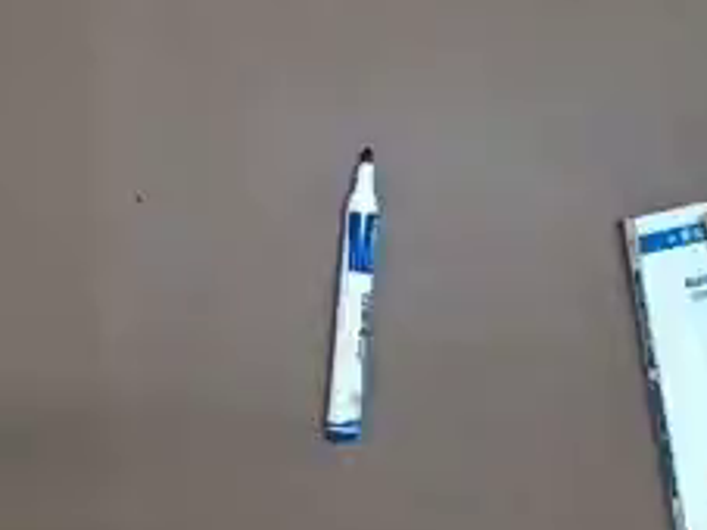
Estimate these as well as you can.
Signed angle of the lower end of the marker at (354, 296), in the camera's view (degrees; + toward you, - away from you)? 2
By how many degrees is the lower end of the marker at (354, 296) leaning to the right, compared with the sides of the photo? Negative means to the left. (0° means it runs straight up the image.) -5
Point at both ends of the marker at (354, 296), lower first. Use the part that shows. (341, 442) and (367, 148)
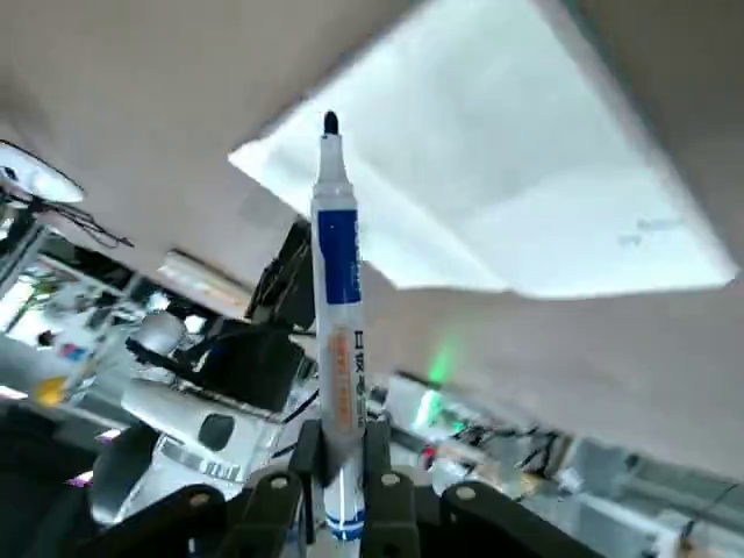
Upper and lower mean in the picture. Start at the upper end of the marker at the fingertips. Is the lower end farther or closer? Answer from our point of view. farther
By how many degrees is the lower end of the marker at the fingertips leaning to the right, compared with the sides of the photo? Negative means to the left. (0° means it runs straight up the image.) 2
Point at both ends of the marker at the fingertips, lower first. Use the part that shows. (348, 540) and (330, 112)
